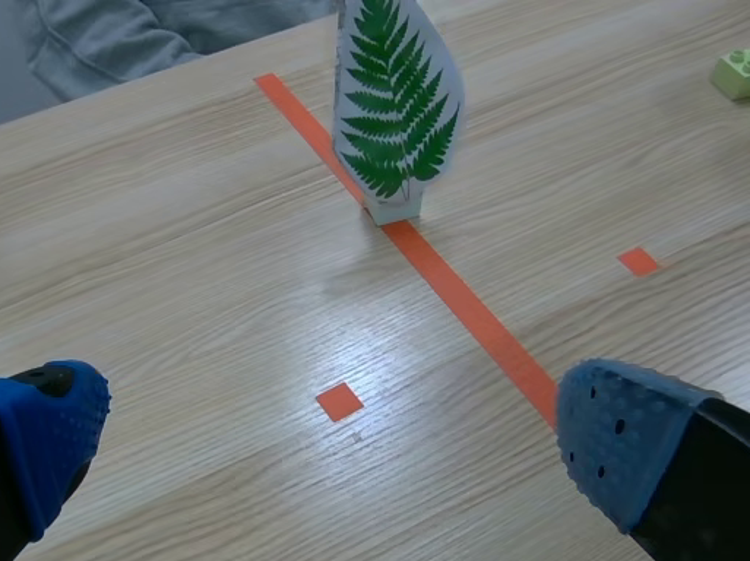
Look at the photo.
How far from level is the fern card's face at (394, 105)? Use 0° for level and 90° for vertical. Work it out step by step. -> Normal (right, down, forward): x=0.17, y=0.56, z=-0.81
Up: x=0.03, y=-0.63, z=-0.77
Result: 74°.
